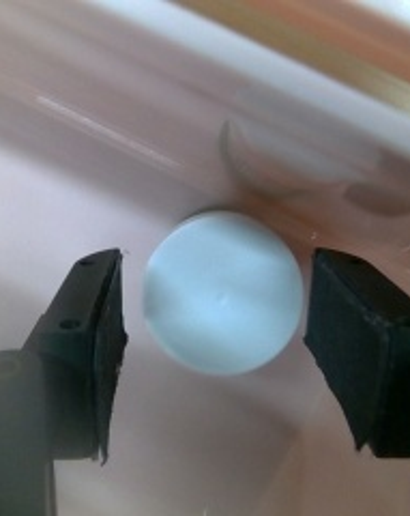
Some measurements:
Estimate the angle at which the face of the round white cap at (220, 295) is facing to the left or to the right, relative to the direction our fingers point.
6° left
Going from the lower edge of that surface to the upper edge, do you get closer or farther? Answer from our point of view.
Closer
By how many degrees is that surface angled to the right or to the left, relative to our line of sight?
0°
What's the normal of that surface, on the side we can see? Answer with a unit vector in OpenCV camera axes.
[-0.03, 0.10, -1.00]
